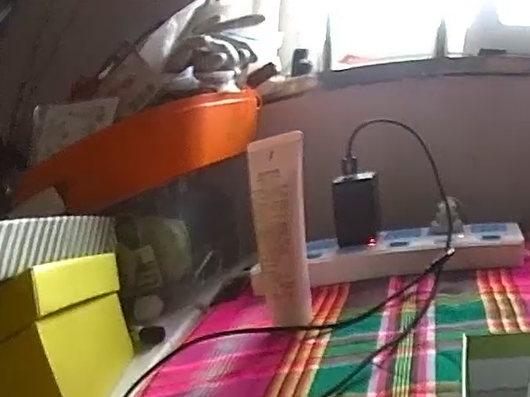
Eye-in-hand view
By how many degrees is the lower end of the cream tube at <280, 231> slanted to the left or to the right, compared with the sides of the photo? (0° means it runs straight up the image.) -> 5 degrees to the right
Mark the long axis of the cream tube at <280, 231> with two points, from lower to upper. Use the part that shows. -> <292, 327> and <275, 134>
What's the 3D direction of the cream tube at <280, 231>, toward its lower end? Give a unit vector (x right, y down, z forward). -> (0.15, 0.99, 0.02)
